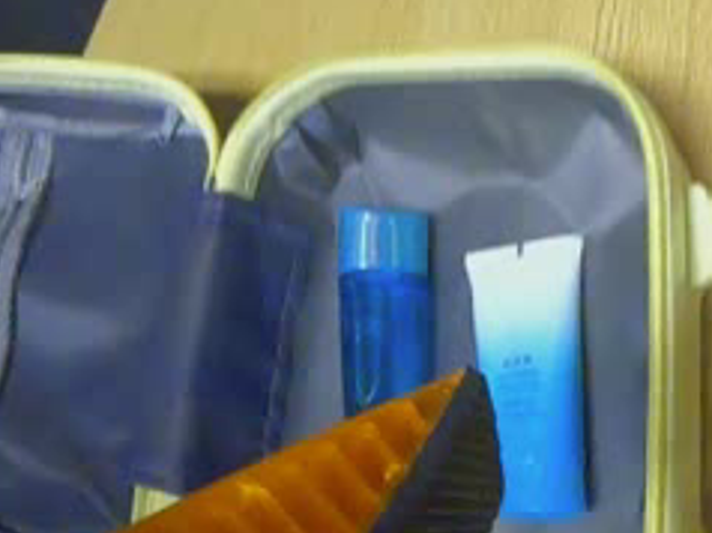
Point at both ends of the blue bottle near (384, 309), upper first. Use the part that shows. (384, 206) and (388, 412)
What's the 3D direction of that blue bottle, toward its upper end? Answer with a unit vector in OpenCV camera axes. [0.02, -0.95, 0.31]
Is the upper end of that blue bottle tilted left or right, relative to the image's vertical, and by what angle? left by 1 deg
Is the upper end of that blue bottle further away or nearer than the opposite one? further away
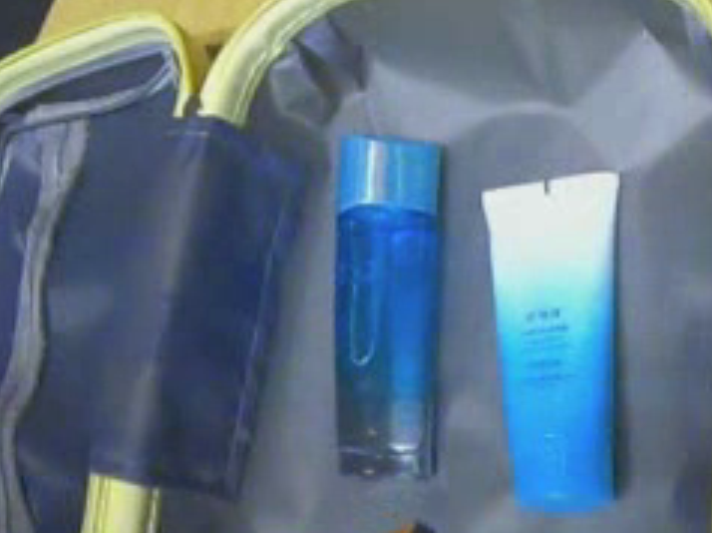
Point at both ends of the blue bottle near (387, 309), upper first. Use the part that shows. (388, 137) and (394, 480)
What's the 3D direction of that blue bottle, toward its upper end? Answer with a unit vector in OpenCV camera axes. [0.01, -0.94, 0.34]
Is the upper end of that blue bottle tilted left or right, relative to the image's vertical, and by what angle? left by 1 deg
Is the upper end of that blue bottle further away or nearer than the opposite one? further away
